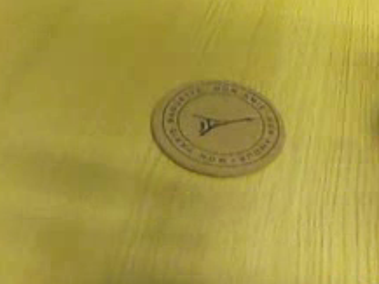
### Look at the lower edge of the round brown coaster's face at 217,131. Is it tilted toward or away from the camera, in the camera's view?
toward

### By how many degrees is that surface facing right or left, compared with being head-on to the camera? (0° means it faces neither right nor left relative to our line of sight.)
right by 7 degrees

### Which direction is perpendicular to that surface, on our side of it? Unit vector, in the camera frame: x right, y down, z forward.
[0.05, -0.62, -0.78]

